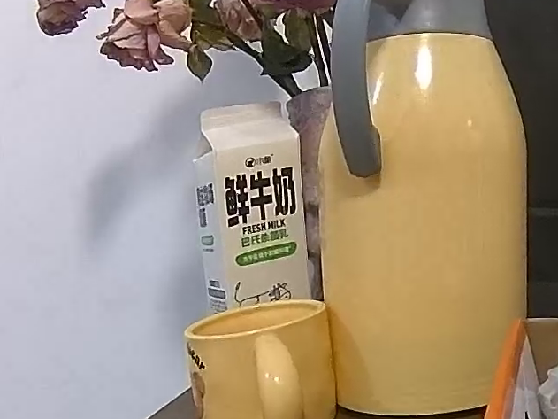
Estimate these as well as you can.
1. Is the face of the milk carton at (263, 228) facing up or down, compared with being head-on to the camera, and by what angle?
1 deg up
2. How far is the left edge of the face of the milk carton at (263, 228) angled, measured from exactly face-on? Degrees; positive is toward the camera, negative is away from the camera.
17
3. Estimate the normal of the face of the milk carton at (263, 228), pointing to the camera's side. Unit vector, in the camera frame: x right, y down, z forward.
(0.32, -0.04, -0.95)
